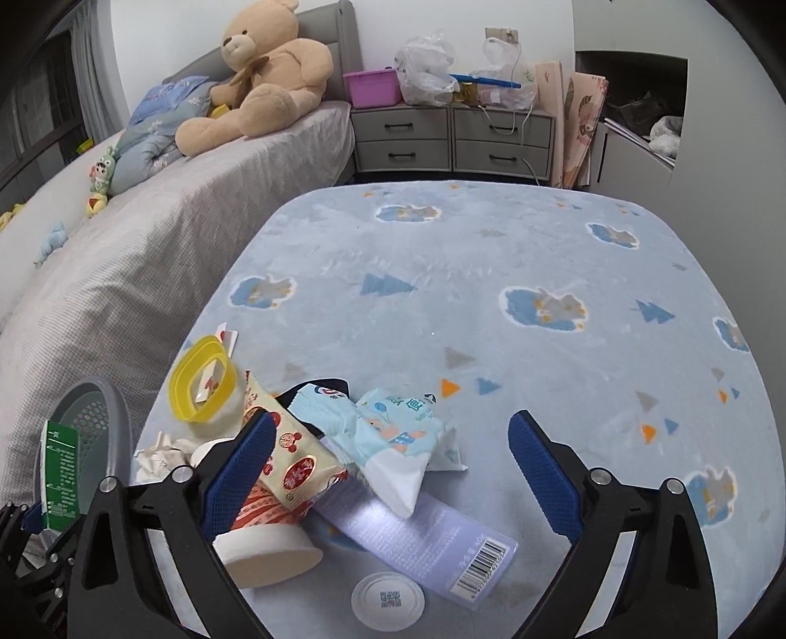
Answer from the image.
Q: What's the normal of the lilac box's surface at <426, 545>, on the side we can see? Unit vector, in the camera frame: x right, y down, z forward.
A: (-0.10, -0.67, -0.73)
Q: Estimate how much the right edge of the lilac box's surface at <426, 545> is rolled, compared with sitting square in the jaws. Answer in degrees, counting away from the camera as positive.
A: -6
